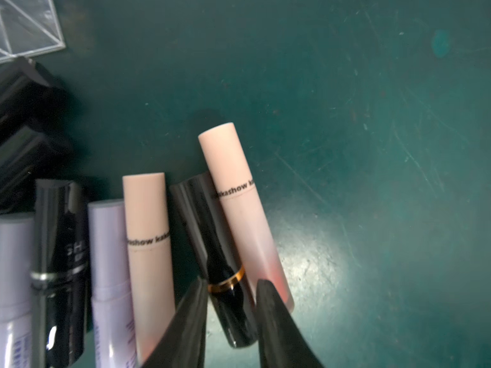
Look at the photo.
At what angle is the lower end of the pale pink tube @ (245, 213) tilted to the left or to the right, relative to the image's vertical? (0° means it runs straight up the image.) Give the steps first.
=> Ends: lower (282, 315); upper (214, 127)
Result: Right by 20°.
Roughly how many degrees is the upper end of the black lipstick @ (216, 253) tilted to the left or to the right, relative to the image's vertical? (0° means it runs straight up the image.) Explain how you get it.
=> Ends: upper (189, 178); lower (248, 345)
Result: Left by 19°.
